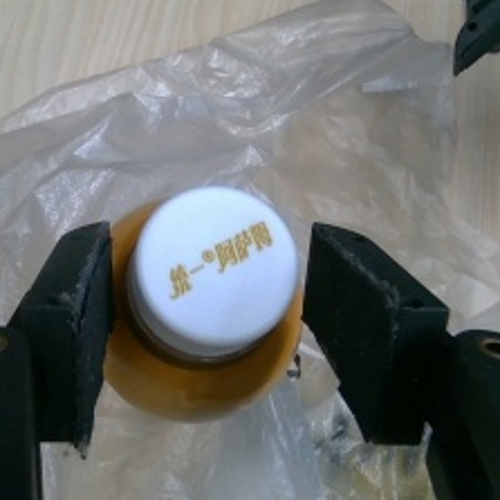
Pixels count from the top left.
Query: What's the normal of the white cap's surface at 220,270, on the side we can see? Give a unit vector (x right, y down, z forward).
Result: (0.19, -0.18, -0.97)
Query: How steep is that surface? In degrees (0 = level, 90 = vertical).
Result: 5 degrees
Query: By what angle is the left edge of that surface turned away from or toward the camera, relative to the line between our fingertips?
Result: Toward the camera by 1 degree
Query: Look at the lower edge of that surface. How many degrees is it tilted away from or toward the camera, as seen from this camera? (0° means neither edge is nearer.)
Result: Toward the camera by 8 degrees
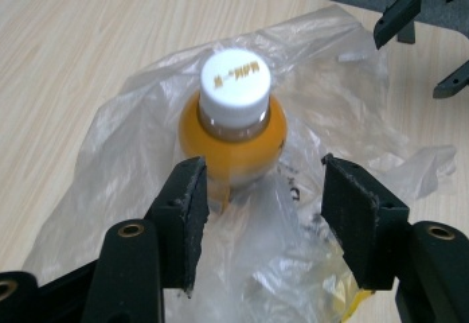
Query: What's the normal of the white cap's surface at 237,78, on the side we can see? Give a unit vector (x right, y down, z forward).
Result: (0.05, -0.32, -0.95)
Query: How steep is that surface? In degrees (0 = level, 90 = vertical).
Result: 3 degrees
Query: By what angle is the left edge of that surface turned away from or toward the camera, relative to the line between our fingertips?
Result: Toward the camera by 4 degrees
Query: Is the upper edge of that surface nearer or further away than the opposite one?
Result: Further away
